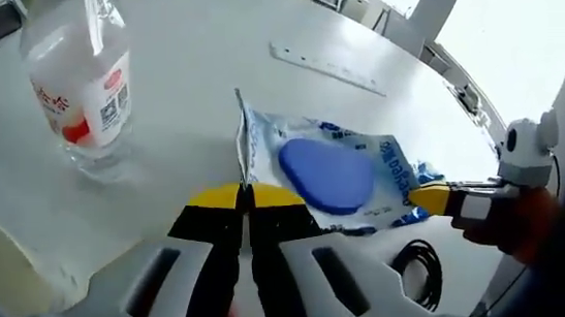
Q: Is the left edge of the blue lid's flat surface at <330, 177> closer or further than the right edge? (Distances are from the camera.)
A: closer
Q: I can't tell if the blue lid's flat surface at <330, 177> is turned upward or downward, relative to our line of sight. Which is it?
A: upward
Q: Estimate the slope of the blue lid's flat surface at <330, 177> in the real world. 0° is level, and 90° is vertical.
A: 4°
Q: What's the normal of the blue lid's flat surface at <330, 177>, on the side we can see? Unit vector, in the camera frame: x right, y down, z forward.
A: [0.46, -0.45, -0.77]
